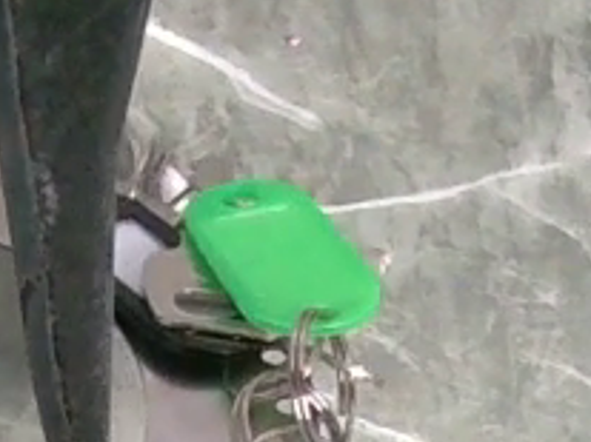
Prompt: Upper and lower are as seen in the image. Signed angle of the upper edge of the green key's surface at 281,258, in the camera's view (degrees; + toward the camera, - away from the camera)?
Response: -47

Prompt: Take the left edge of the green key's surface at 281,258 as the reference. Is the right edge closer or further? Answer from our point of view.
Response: Further.

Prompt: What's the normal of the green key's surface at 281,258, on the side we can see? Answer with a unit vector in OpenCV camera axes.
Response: [0.17, -0.74, -0.66]

